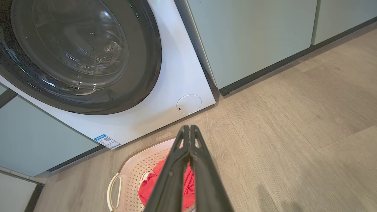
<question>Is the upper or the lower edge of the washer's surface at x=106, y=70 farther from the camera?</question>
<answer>lower</answer>
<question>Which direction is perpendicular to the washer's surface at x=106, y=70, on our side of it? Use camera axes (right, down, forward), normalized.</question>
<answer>[0.13, 0.64, -0.76]</answer>
